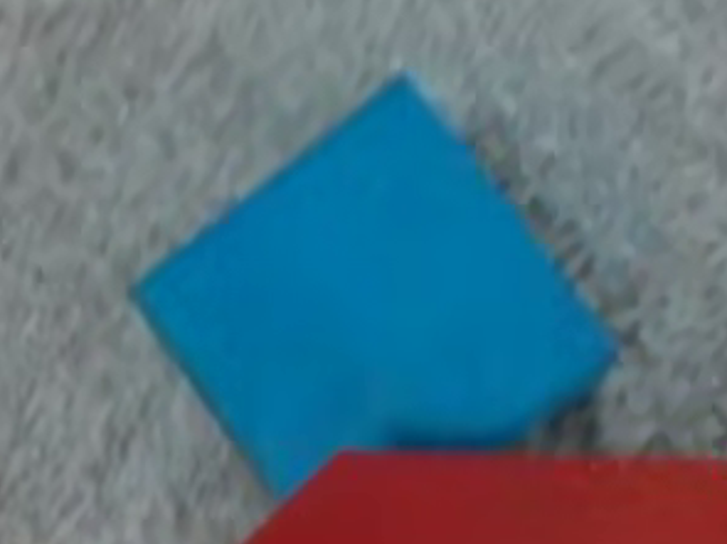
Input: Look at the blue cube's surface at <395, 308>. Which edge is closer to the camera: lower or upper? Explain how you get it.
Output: Normal (right, down, forward): x=-0.11, y=-0.23, z=-0.97
Result: Lower.
